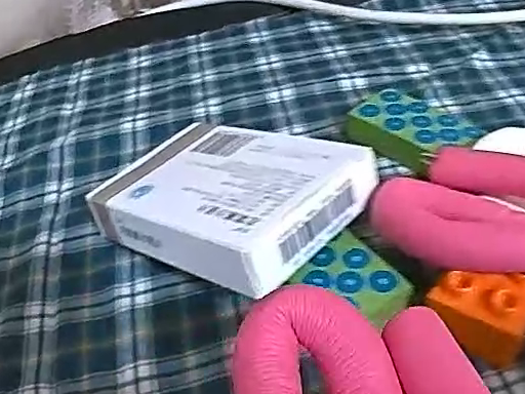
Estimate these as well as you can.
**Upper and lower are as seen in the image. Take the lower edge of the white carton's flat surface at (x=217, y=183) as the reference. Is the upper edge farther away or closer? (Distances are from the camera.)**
Farther away.

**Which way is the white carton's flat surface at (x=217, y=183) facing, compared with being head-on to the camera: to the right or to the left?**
Left.

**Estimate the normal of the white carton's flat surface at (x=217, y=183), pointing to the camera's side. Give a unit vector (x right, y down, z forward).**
[-0.28, -0.84, -0.46]

